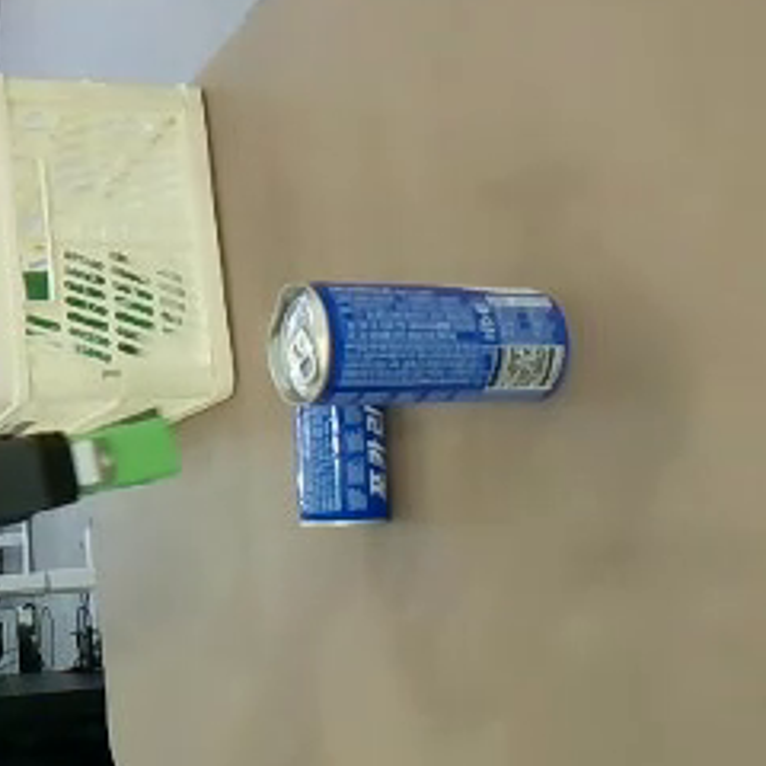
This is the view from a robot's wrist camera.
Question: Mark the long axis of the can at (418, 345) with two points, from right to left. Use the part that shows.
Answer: (566, 351) and (269, 342)

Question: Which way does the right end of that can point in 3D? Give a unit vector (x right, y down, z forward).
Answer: [0.90, 0.00, 0.44]

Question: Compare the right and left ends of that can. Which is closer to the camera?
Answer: left

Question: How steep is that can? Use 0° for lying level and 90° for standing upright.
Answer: 84°

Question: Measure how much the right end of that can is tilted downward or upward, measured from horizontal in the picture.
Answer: down by 2°

